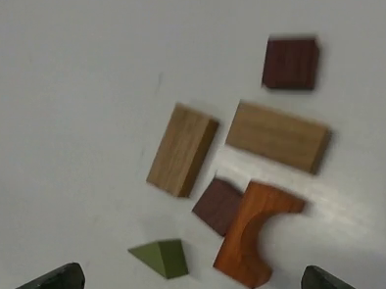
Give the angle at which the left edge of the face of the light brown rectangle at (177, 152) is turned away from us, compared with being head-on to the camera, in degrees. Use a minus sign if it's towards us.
30
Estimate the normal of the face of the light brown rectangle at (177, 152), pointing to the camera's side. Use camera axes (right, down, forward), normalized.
x=-0.45, y=-0.16, z=-0.88
